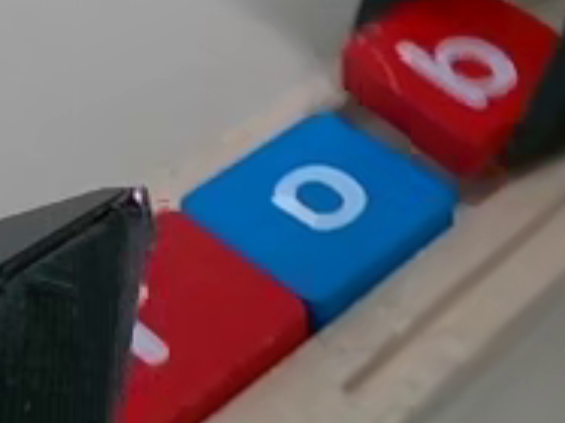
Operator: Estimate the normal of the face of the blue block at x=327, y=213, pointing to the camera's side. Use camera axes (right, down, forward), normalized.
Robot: x=-0.02, y=-0.69, z=-0.72
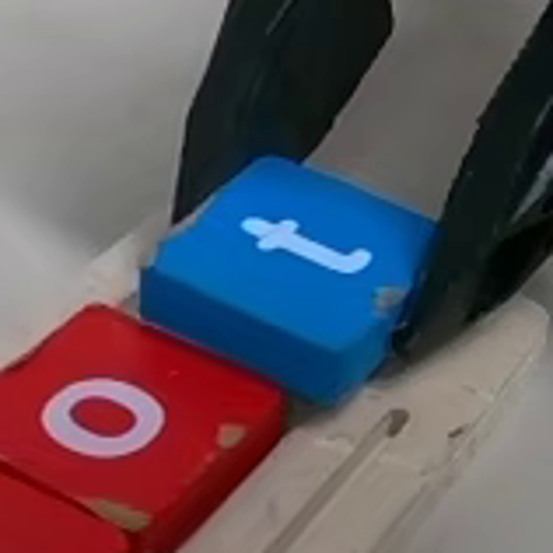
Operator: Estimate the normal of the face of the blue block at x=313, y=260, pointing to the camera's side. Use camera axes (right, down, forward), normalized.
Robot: x=0.05, y=-0.76, z=-0.65
